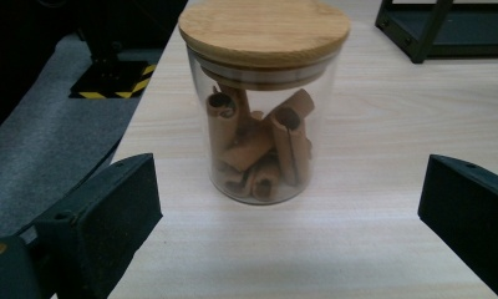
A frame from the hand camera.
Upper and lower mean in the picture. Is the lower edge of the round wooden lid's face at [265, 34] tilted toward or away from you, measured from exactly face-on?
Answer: Toward me
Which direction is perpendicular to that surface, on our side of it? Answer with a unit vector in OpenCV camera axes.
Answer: [-0.03, -0.70, -0.71]
